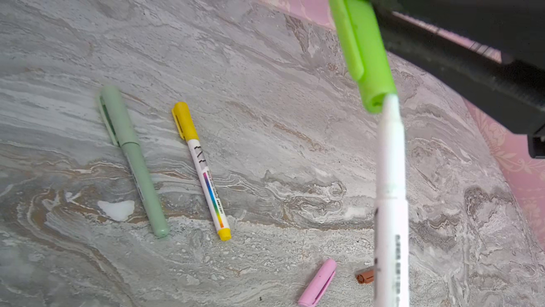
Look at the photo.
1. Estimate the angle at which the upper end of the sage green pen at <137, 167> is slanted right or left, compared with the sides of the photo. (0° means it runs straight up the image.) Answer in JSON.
{"direction": "left", "degrees": 23}
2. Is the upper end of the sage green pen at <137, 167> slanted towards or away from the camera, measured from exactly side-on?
Away
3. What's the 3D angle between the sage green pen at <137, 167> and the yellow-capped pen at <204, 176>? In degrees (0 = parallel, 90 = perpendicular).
4 degrees
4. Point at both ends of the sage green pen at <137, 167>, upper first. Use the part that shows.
<103, 85> and <166, 236>
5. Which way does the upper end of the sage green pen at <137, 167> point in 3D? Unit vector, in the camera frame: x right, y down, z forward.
(-0.35, -0.78, 0.52)
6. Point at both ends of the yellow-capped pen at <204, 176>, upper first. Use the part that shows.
<177, 102> and <227, 240>
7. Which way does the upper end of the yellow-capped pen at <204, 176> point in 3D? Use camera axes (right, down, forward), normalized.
(-0.30, -0.77, 0.56)
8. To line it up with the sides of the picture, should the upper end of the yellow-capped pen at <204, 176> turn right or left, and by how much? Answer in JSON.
{"turn": "right", "degrees": 20}
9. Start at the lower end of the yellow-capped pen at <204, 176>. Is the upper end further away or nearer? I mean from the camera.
Further away
